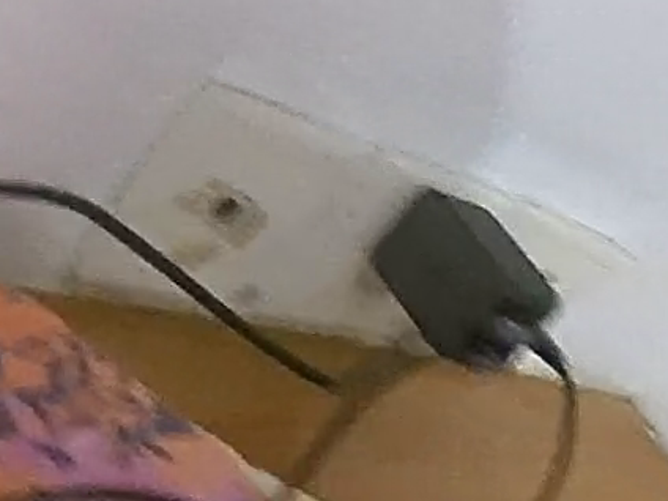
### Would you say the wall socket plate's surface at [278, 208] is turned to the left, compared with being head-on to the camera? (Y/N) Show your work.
Normal (right, down, forward): [0.45, 0.60, -0.66]
Result: N

